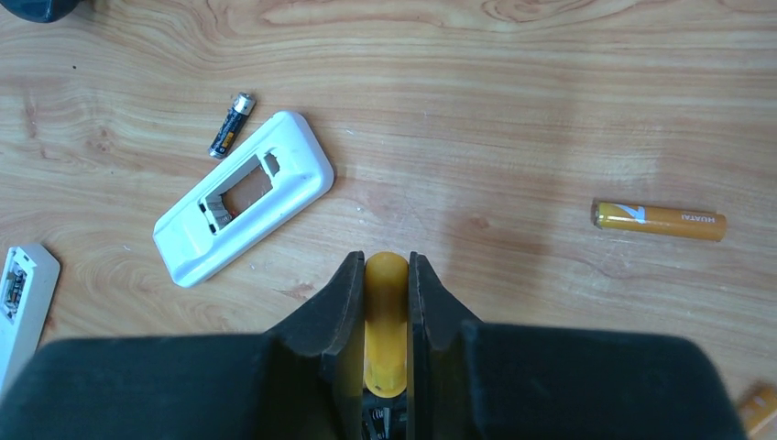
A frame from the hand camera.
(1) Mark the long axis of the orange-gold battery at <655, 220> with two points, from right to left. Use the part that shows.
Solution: <726, 228> and <594, 214>
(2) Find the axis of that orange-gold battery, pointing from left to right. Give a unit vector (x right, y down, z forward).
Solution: [0.94, 0.13, -0.33]
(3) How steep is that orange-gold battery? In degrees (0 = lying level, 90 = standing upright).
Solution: 2°.
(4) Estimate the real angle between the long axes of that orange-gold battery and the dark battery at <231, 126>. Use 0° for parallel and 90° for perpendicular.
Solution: 56°.
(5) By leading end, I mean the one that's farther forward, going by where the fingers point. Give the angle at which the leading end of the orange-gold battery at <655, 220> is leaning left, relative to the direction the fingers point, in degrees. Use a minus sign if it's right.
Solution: 72
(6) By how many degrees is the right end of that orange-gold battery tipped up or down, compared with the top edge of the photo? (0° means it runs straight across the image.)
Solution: Down by 6°.
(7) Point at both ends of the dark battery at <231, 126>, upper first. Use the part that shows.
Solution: <249, 95> and <214, 158>
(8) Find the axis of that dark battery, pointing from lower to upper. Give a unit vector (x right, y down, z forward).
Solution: [0.58, -0.74, -0.33]
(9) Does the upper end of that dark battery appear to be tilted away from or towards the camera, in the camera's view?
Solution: Towards the camera.
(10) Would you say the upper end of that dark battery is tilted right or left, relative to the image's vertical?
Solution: Right.
